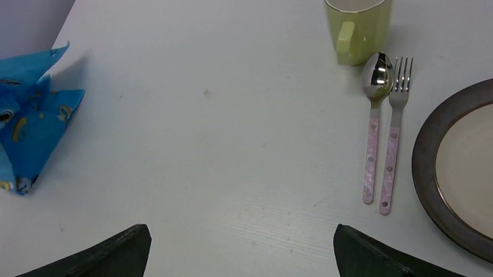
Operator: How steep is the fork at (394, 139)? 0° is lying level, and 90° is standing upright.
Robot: 1 degree
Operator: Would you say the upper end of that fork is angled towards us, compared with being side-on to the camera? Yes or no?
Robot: no
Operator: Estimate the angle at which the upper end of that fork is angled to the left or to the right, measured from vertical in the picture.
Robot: to the right by 8 degrees
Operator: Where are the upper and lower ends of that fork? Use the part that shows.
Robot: (404, 57) and (383, 214)
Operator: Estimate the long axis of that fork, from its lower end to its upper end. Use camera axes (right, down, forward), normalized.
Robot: x=0.24, y=-0.89, z=0.39
